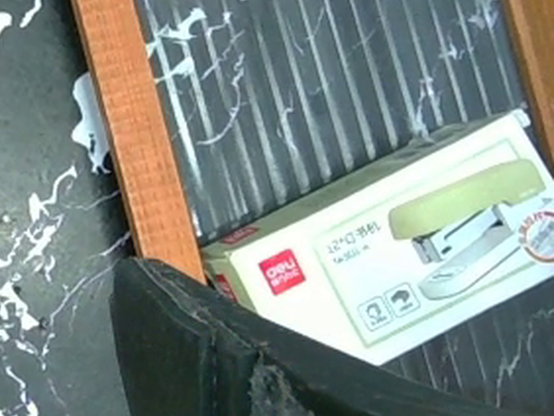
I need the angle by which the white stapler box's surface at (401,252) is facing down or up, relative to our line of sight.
0 deg
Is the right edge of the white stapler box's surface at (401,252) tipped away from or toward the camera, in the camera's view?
away
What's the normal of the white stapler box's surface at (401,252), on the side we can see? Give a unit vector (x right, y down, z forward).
(0.38, -0.05, -0.92)
